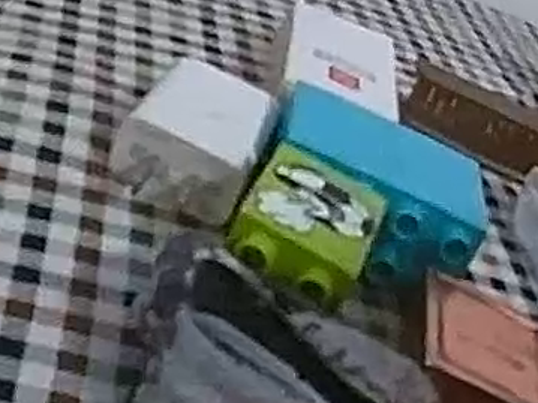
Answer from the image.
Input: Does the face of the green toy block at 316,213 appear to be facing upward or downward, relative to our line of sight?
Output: upward
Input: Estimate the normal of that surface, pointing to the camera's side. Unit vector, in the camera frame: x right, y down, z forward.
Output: (0.35, -0.76, -0.55)
